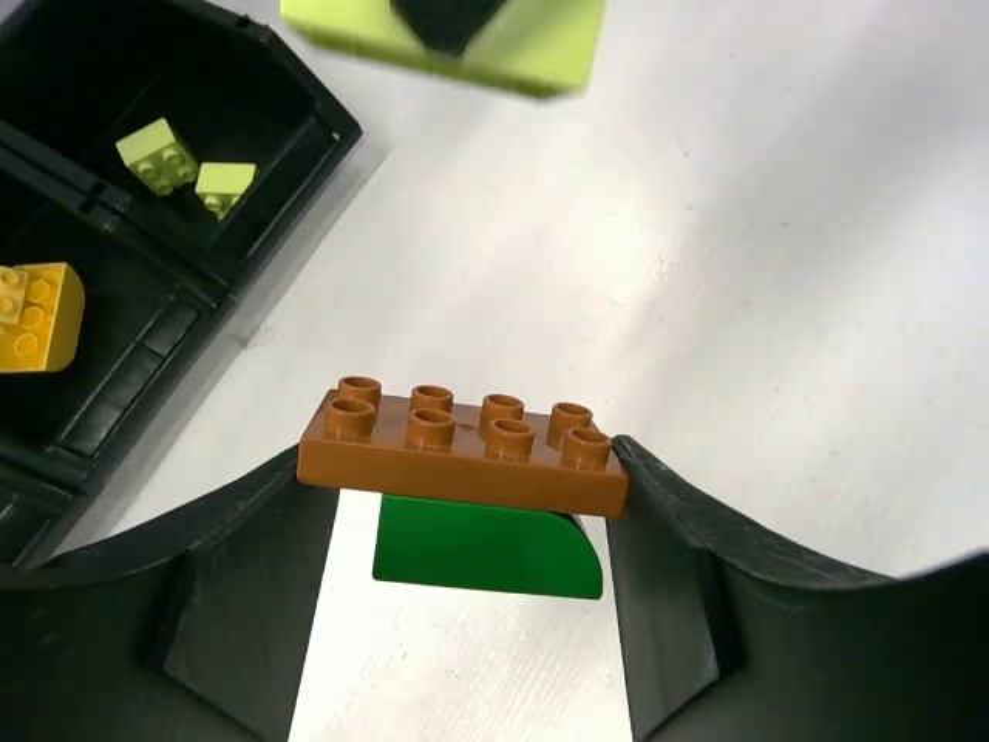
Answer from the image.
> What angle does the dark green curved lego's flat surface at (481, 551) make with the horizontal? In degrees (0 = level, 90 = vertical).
29°.
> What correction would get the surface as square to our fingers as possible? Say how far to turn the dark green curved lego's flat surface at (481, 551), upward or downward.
Turn it down by 39°.
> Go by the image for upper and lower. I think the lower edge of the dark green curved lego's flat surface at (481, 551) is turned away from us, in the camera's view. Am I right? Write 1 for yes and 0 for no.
1
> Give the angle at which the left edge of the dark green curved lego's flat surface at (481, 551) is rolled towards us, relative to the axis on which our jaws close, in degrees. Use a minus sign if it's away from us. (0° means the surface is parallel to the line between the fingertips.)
5
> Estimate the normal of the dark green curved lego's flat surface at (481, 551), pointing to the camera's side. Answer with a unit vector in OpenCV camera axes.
[0.09, 0.18, -0.98]
